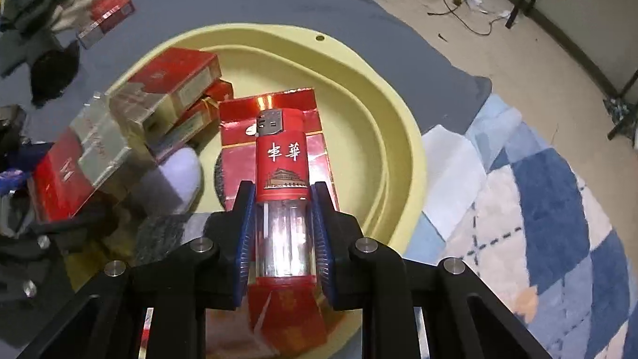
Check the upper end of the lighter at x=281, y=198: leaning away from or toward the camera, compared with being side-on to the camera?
away

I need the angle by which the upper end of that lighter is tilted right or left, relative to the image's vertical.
0 degrees

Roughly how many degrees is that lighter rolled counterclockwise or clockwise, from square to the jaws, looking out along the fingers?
0 degrees

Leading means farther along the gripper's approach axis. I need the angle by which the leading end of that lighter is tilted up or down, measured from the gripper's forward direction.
up by 46 degrees

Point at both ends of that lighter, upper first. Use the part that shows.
x=280, y=108 and x=281, y=286

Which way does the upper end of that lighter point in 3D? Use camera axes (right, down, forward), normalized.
x=-0.06, y=-0.96, z=0.29

